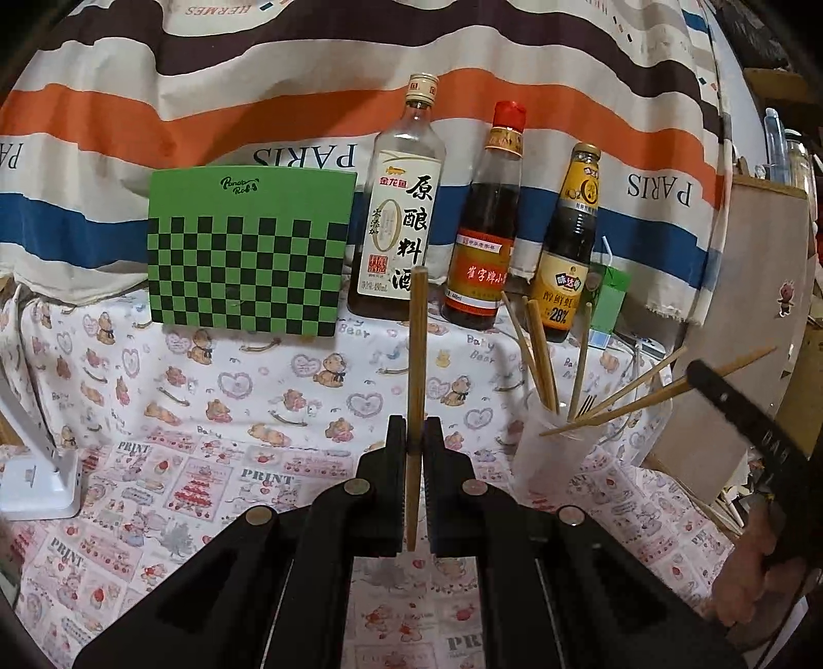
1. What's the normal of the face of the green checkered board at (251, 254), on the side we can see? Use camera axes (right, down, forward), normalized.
(0.20, 0.42, -0.88)
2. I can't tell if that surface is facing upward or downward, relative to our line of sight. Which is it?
down
